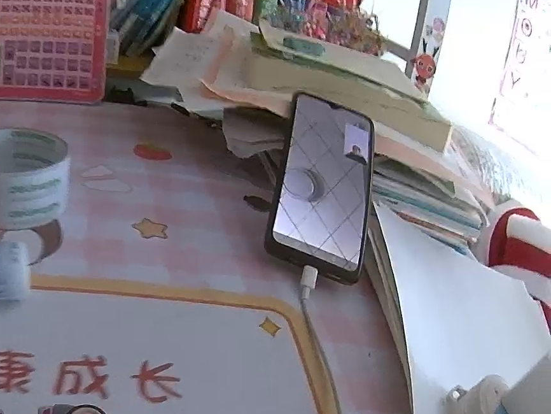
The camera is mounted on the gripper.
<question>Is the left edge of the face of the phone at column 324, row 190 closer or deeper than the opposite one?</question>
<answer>closer</answer>
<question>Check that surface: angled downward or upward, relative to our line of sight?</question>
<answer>upward</answer>
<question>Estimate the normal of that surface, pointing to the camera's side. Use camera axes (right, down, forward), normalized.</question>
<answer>(0.22, -0.50, -0.84)</answer>
